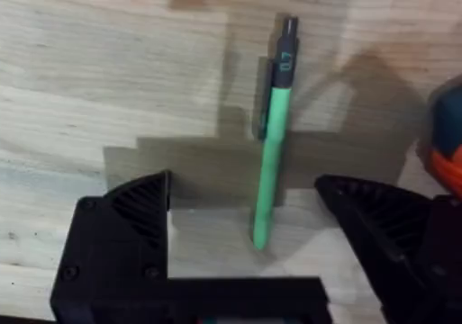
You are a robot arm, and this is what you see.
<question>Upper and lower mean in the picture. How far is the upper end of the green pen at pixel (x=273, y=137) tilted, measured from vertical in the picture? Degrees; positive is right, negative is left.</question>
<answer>8</answer>
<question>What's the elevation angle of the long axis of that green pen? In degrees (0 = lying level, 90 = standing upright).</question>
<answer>2°</answer>
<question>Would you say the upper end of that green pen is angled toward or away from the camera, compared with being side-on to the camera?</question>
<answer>Toward the camera</answer>
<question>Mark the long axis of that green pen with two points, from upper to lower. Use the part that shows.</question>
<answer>(x=290, y=16) and (x=258, y=248)</answer>
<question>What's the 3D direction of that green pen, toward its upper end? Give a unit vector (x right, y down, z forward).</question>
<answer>x=0.07, y=-0.89, z=-0.44</answer>
